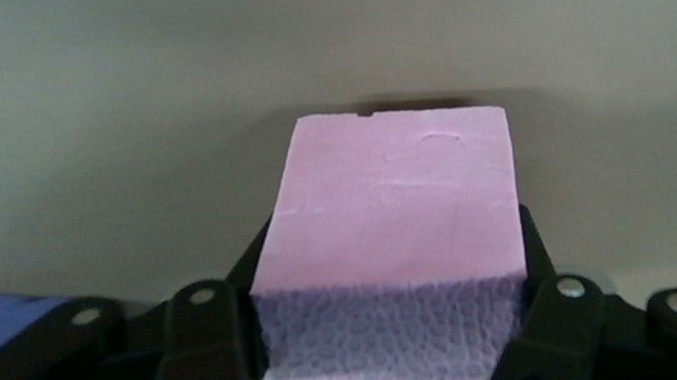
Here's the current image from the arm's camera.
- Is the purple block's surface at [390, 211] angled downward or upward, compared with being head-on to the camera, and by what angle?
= 47 degrees upward
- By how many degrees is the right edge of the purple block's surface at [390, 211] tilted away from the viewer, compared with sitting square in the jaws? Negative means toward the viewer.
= -1
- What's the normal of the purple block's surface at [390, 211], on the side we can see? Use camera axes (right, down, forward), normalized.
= (-0.11, -0.75, -0.65)
